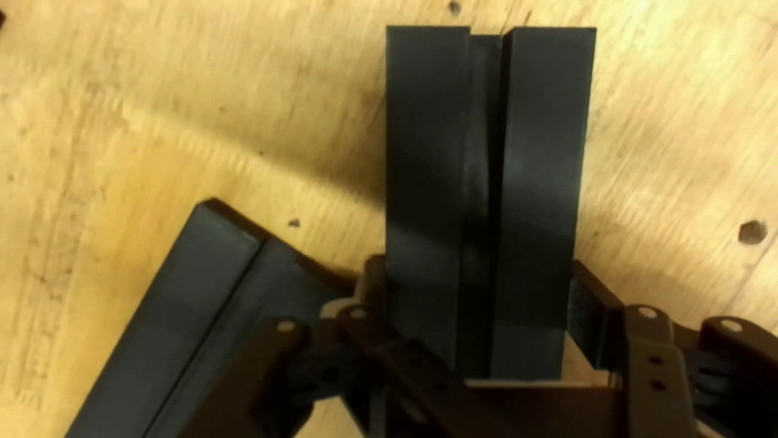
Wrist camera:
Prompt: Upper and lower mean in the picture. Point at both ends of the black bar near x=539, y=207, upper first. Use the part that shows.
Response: x=552, y=25 and x=527, y=383

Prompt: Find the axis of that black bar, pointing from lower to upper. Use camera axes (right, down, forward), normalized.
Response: (-0.01, -0.97, -0.22)

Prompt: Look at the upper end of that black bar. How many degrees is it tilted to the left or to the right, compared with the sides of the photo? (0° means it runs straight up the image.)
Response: right by 4°

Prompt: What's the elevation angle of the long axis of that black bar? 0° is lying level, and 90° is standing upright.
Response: 1°

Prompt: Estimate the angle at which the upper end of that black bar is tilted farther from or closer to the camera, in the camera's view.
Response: closer by 13°

